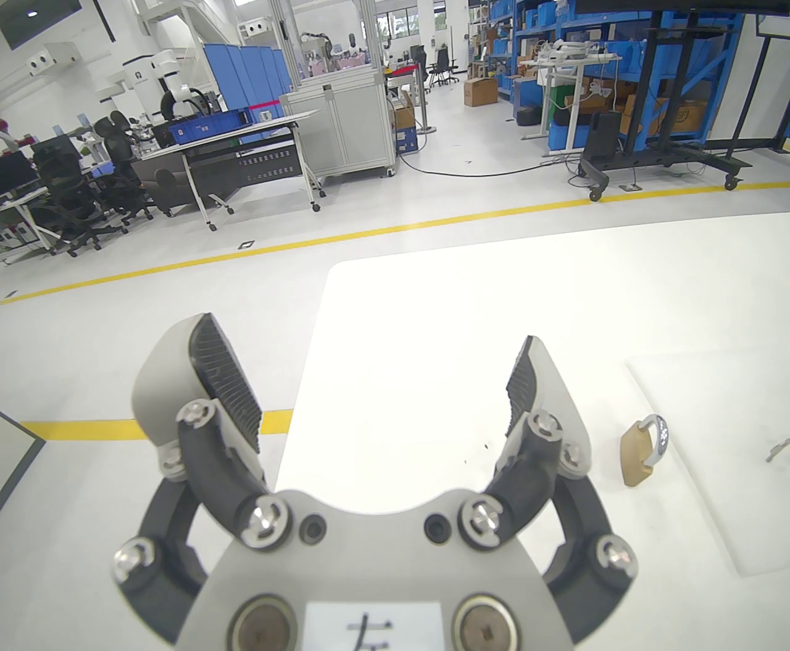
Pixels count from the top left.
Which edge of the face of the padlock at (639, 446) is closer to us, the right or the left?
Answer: right
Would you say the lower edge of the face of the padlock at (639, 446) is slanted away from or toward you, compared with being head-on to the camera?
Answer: toward
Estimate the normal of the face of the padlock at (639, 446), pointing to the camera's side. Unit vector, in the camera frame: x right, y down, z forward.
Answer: x=-0.95, y=-0.18, z=0.26
